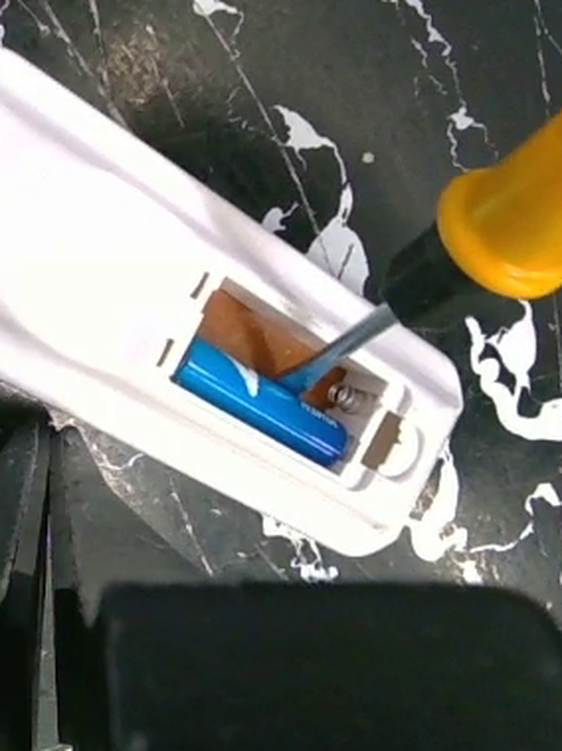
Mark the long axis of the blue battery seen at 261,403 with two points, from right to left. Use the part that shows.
342,452 and 184,357

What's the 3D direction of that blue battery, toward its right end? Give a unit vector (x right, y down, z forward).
x=0.70, y=0.44, z=0.56

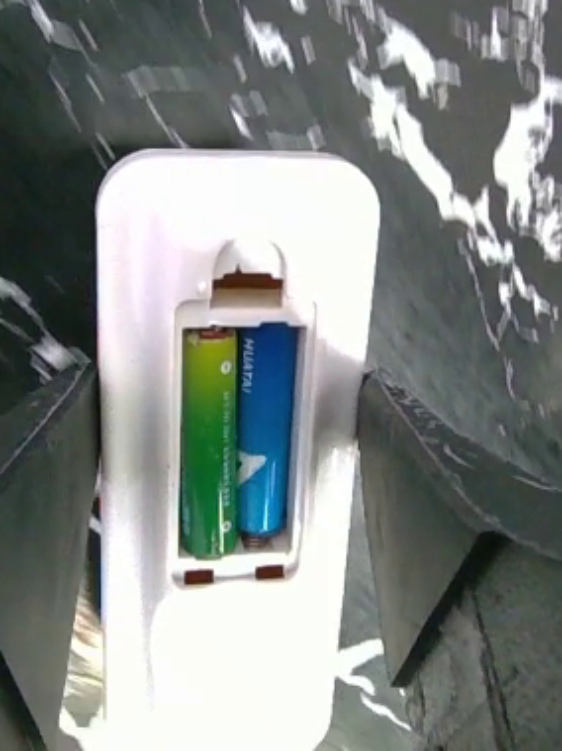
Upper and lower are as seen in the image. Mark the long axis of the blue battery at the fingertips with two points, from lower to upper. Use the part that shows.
264,542 and 268,323

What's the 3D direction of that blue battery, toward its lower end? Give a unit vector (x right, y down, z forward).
x=-0.03, y=0.95, z=0.32

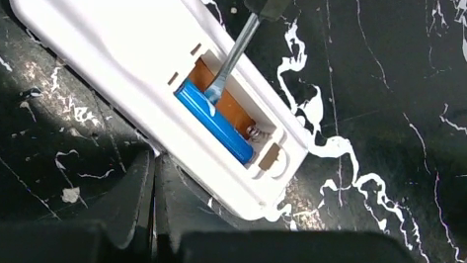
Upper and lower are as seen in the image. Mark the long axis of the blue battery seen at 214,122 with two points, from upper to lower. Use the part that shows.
181,85 and 249,160

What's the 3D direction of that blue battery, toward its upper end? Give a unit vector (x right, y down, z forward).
x=-0.55, y=-0.63, z=-0.55

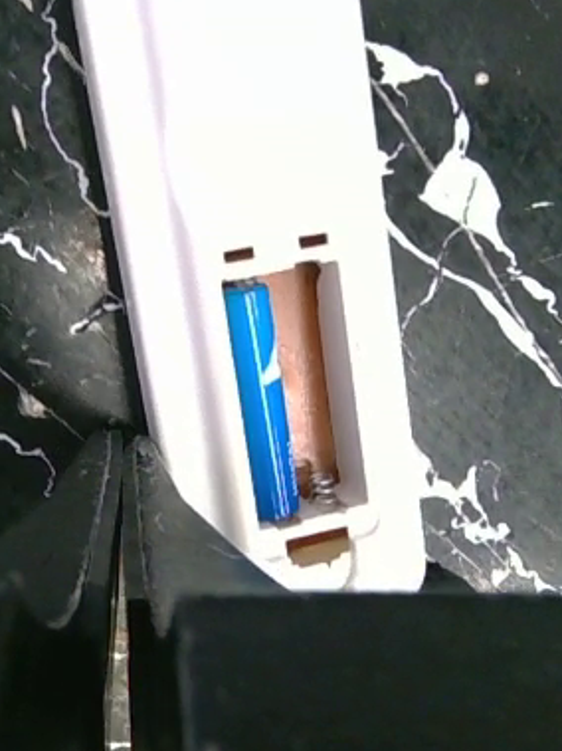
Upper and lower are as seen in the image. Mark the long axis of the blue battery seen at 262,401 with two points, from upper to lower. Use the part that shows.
244,283 and 280,521

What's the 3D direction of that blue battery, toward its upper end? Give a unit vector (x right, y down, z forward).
x=-0.14, y=-0.97, z=-0.20

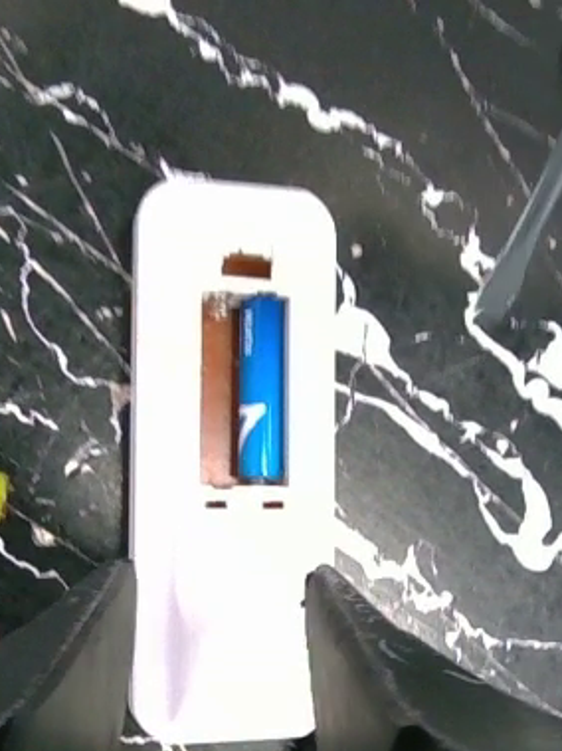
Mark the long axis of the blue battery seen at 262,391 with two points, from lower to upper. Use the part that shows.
263,484 and 261,296

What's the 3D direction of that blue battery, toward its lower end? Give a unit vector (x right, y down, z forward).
x=0.01, y=0.99, z=-0.16

